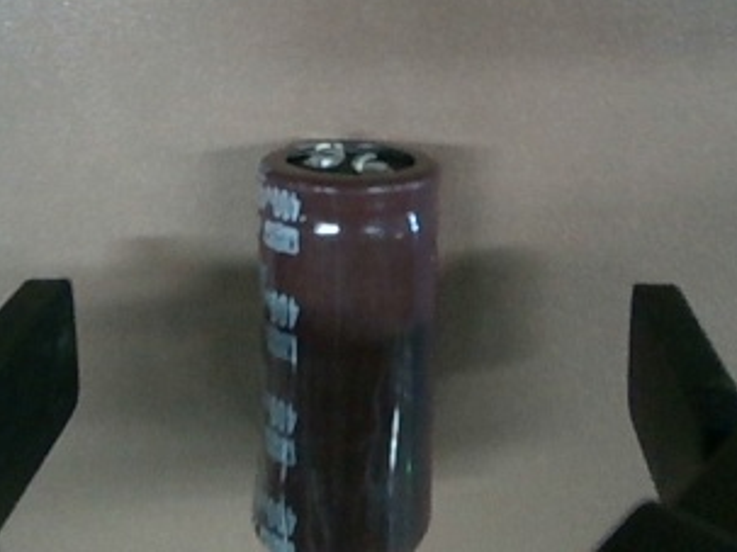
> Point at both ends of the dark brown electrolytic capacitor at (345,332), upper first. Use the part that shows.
(350,140) and (340,551)
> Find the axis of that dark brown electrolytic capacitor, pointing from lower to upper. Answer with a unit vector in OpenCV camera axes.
x=0.02, y=-0.94, z=-0.34
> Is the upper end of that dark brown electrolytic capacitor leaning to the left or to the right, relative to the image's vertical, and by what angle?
to the right by 1 degree
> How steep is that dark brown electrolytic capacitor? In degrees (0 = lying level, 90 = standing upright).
1 degree
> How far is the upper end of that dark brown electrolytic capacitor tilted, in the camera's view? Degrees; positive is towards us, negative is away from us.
24
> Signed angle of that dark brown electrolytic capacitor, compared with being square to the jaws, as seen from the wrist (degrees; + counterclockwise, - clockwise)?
-3
